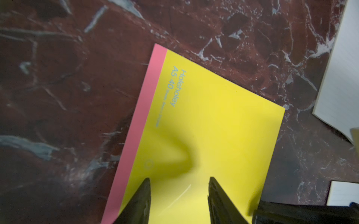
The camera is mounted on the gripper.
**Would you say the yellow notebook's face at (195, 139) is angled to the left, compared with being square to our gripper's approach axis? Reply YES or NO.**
NO

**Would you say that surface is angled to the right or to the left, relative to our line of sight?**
To the right.

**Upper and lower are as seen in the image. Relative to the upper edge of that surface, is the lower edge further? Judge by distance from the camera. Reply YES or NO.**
YES

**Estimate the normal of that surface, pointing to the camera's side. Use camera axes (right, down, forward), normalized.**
[0.35, 0.08, -0.93]

